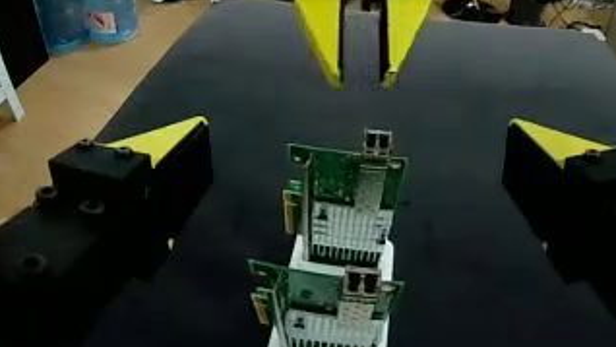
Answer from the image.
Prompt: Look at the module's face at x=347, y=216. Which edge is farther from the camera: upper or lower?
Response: Lower

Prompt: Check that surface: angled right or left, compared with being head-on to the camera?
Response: Left

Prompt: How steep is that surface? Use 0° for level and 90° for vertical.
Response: 83°

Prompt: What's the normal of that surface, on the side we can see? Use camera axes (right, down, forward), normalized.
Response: (-0.18, 0.68, -0.71)

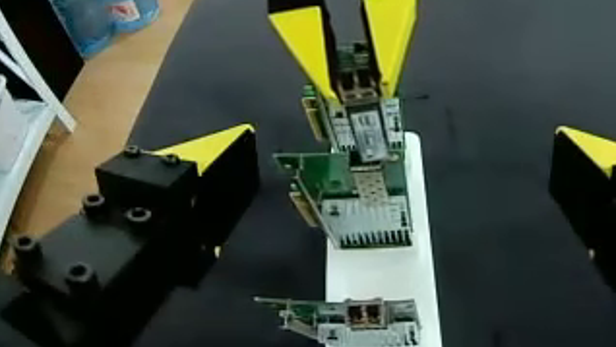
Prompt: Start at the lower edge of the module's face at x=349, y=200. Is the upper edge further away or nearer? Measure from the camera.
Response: Nearer

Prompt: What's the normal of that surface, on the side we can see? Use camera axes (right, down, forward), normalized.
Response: (-0.12, 0.82, -0.56)

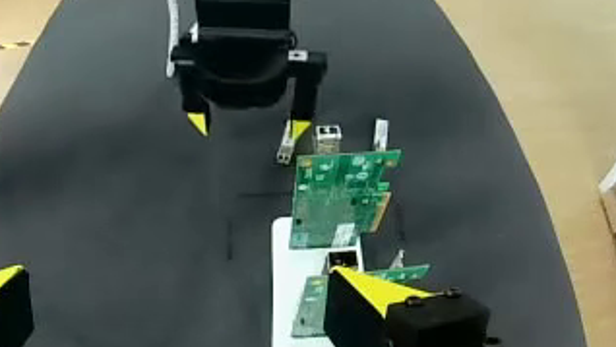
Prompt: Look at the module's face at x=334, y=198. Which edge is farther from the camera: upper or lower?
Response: Lower

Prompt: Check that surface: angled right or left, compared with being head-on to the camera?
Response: Right

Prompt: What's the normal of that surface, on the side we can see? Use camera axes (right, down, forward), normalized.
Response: (0.10, 0.79, -0.60)

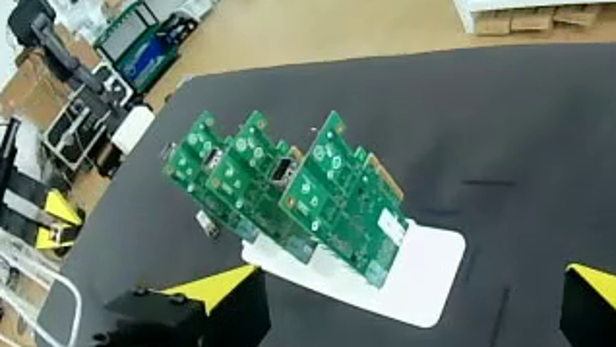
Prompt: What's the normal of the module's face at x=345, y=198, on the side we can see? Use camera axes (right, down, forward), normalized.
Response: (0.70, 0.12, -0.70)

